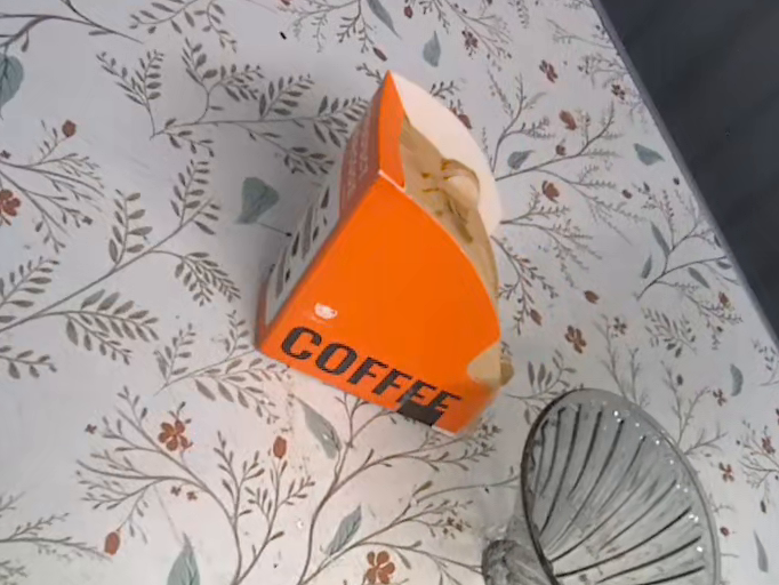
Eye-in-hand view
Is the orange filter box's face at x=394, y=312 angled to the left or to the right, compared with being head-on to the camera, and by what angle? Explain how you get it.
Normal (right, down, forward): [-0.11, 0.74, -0.66]
Result: 9° left.
